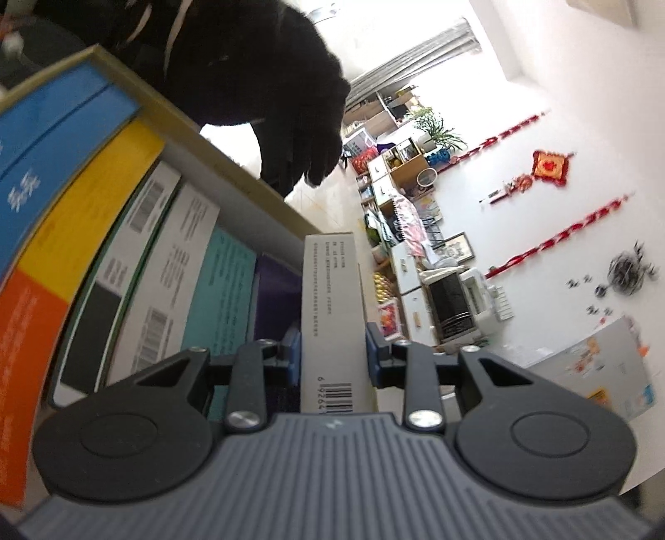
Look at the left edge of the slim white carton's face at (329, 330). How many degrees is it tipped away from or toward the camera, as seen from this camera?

away by 3 degrees

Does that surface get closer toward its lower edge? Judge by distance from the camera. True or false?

true

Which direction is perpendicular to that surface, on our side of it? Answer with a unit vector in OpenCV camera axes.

(-0.04, -0.50, -0.86)

